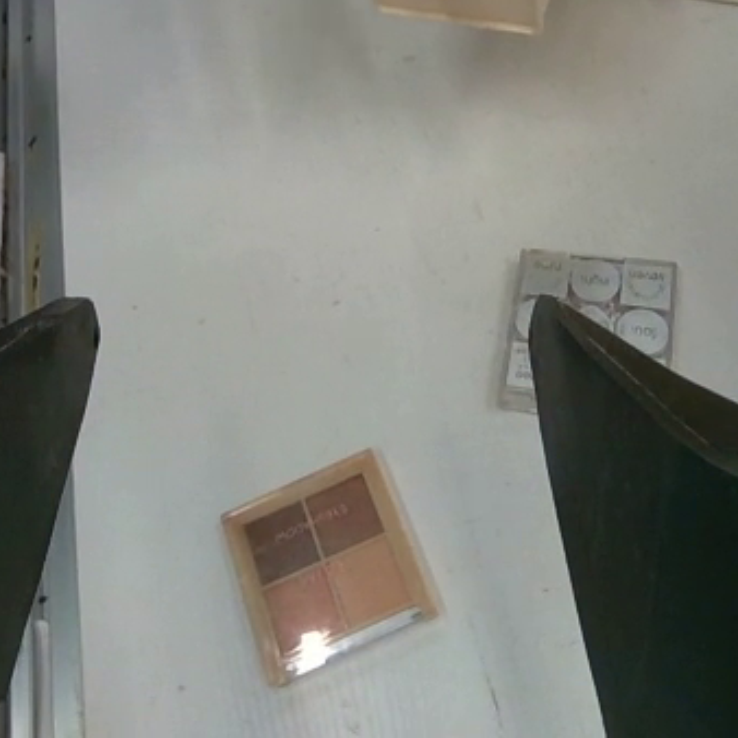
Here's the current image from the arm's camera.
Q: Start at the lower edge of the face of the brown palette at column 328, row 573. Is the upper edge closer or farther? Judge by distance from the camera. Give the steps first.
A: Normal (right, down, forward): x=-0.21, y=-0.36, z=-0.91
Result: Farther.
